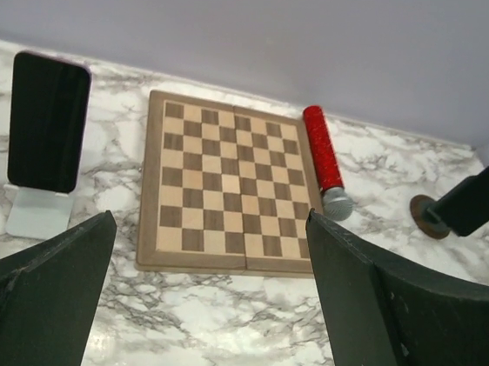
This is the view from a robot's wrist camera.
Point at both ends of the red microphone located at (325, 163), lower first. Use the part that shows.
(340, 220) and (310, 106)
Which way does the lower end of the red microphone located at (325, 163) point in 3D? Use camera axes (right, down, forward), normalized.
[0.08, 0.85, -0.52]
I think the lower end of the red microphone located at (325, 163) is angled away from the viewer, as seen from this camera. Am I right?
No
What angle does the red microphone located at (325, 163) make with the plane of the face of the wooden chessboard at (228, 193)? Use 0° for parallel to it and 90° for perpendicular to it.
3 degrees
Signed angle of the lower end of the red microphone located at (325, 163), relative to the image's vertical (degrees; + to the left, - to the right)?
-15
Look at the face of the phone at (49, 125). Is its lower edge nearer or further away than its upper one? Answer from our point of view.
Further away
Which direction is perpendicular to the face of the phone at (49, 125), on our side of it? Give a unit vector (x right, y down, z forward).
[0.25, 0.43, -0.87]
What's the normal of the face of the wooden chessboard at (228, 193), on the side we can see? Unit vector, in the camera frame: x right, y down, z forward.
[0.38, -0.47, -0.79]
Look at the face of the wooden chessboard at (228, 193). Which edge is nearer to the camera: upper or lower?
Lower
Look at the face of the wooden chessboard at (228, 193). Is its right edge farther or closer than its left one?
Farther
